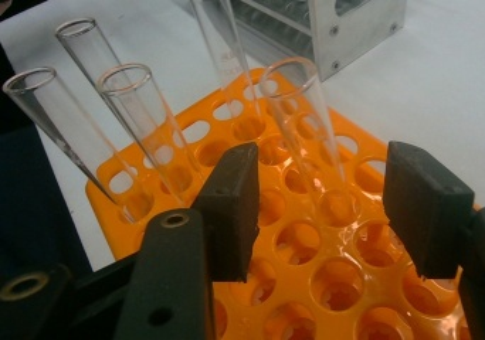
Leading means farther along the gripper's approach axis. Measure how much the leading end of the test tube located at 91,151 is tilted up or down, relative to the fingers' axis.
57° down
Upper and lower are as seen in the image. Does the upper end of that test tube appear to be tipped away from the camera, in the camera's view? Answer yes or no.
No
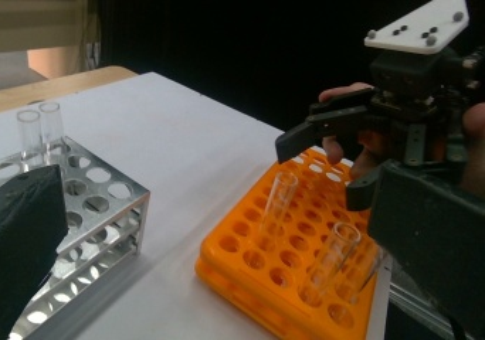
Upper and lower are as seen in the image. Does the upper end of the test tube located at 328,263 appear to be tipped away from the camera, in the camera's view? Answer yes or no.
No
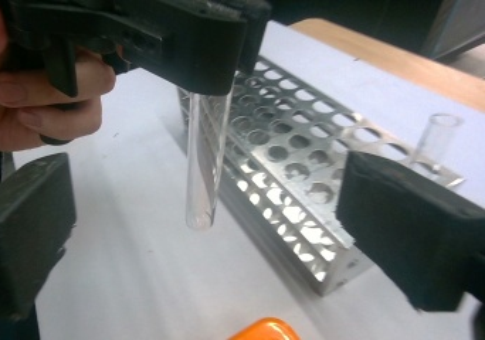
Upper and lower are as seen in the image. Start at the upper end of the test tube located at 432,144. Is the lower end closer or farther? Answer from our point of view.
Farther
